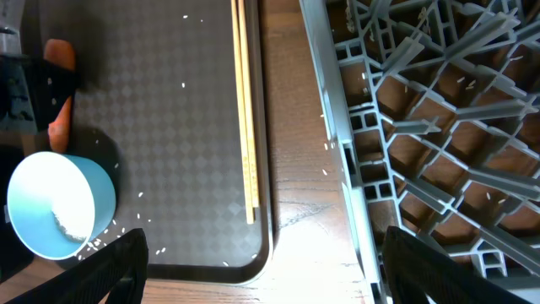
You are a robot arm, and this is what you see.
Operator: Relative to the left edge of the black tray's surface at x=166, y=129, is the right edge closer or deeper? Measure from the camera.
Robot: closer
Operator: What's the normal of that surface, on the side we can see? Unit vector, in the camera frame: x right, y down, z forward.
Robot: x=-0.20, y=0.06, z=-0.98
